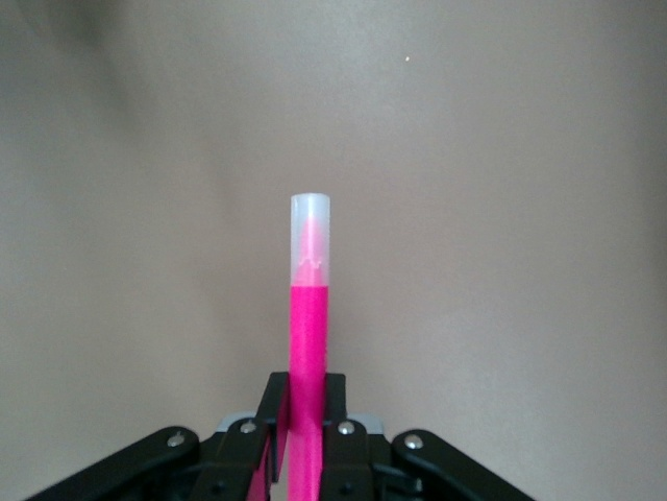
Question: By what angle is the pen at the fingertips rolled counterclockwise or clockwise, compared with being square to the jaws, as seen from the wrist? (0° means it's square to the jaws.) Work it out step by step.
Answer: Ends: upper 312,193; lower 305,500
Axis, lower to upper (right, down, forward): (0.02, -0.99, 0.10)
Fingers: (0.00, -0.11, 0.99)
Result: 2° clockwise

